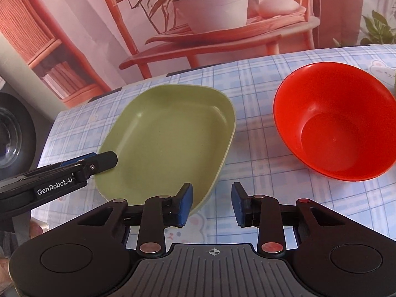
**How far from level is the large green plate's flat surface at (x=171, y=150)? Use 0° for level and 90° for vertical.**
6°

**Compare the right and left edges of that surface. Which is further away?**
the left edge

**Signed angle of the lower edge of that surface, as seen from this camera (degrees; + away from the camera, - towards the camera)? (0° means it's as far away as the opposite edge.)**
-26

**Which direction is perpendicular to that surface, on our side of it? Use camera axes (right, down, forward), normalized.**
x=-0.32, y=-0.40, z=-0.86

